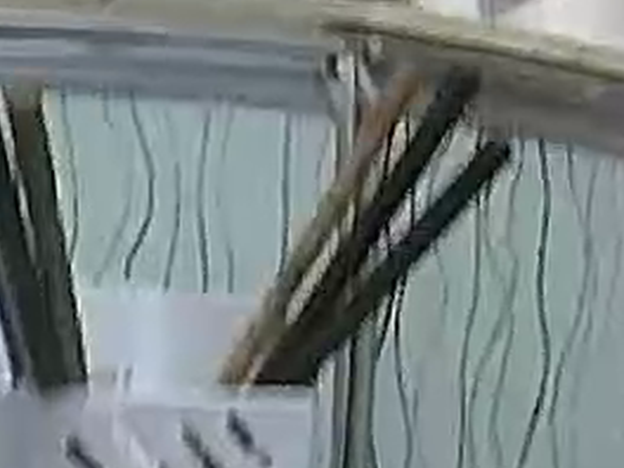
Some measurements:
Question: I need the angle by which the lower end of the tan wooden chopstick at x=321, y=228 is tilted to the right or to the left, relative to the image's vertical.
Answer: left by 30°

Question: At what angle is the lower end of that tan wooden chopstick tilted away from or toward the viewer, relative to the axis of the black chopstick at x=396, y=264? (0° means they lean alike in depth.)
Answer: away by 3°

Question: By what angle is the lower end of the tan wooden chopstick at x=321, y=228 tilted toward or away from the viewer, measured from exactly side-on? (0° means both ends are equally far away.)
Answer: away by 7°

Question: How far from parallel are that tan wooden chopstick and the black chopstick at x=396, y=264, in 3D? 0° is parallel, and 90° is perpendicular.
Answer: 12°

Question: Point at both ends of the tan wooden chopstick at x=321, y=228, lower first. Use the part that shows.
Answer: x=228, y=388 and x=412, y=70

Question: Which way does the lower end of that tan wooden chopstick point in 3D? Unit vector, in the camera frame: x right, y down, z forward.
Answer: [-0.51, 0.85, 0.12]

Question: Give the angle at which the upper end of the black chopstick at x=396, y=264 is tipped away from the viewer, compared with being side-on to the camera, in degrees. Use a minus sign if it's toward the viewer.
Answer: -2

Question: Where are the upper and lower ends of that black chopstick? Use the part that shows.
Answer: x=509, y=145 and x=281, y=385

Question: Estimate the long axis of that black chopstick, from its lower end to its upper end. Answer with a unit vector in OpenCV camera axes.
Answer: [0.67, -0.74, -0.06]

